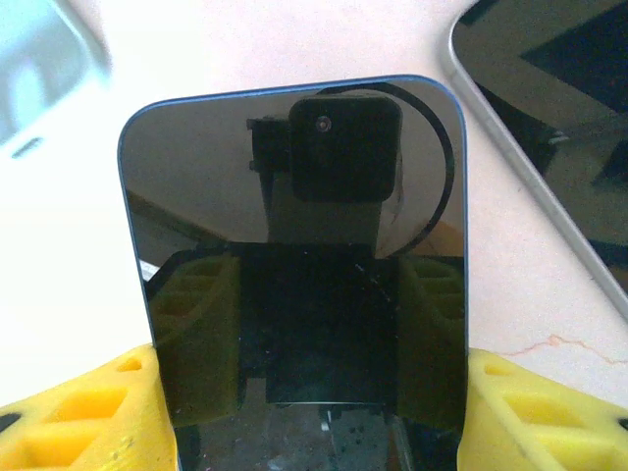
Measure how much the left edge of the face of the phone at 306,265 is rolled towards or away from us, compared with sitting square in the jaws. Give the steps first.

Normal (right, down, forward): (-0.06, 0.22, -0.97)
Line between the fingertips: (1.00, 0.01, 0.00)
Result: 3 degrees away from us.

